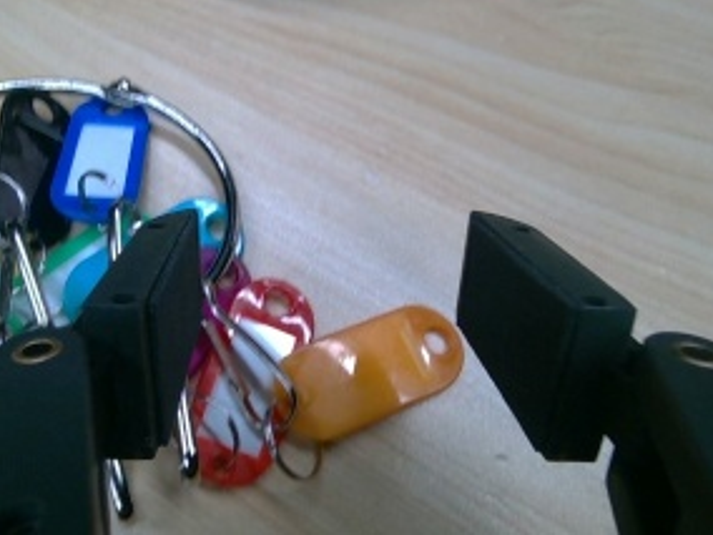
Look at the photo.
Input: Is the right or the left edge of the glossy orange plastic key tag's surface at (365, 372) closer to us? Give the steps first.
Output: Normal (right, down, forward): [0.26, -0.39, -0.88]
Result: left
